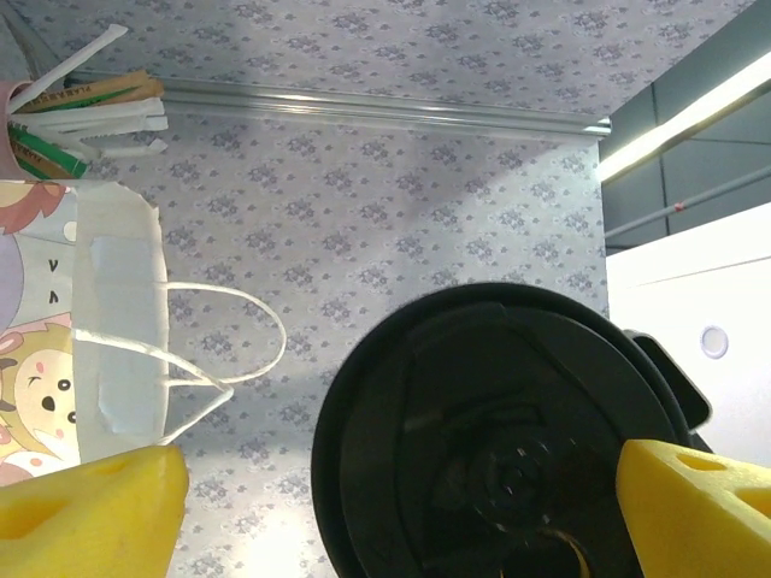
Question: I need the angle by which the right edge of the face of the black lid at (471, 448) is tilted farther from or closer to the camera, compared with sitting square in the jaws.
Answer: 2 degrees closer.

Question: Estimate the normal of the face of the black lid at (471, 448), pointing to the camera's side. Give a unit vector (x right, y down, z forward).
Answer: x=-0.06, y=-0.11, z=-0.99

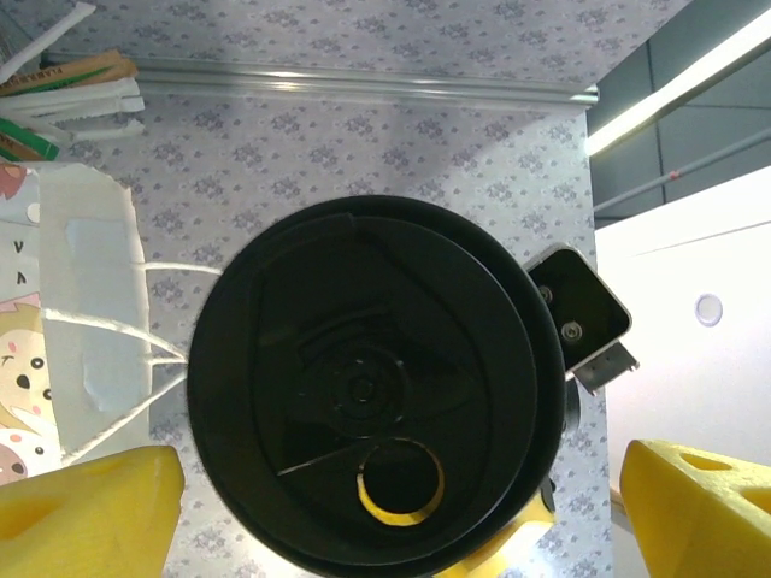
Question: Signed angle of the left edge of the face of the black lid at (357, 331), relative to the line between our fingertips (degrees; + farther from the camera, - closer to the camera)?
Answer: 2

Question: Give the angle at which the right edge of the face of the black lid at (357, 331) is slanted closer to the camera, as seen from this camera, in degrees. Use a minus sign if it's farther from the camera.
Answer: 7

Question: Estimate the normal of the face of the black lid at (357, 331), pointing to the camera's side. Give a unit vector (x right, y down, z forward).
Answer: x=-0.06, y=0.00, z=-1.00

